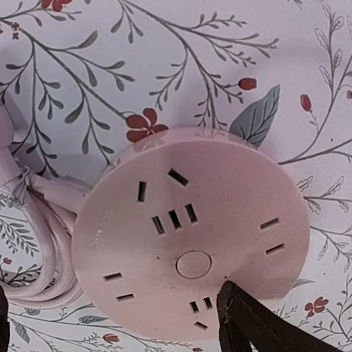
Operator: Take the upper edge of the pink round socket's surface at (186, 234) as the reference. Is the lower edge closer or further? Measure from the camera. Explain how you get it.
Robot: Normal (right, down, forward): x=0.06, y=0.30, z=-0.95
Result: Further
